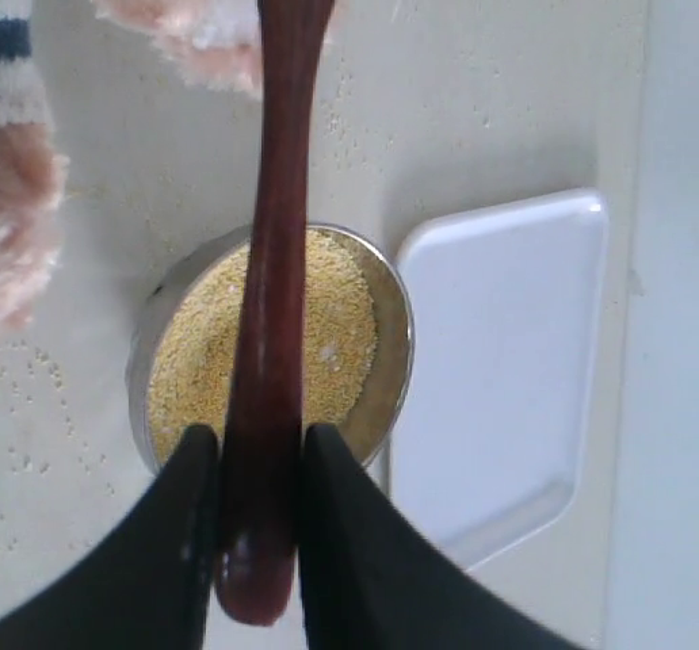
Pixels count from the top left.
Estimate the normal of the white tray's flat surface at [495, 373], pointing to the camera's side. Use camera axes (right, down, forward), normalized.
[0.62, 0.26, -0.74]

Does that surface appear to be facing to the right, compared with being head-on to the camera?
yes

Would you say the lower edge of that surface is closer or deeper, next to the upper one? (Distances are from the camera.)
deeper

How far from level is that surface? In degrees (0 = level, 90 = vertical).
0°

